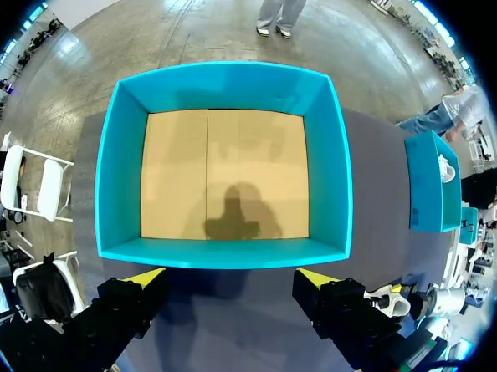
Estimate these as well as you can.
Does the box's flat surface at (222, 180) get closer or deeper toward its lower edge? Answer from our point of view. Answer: Closer.
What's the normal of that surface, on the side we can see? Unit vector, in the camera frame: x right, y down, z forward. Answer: (0.10, -0.11, -0.99)
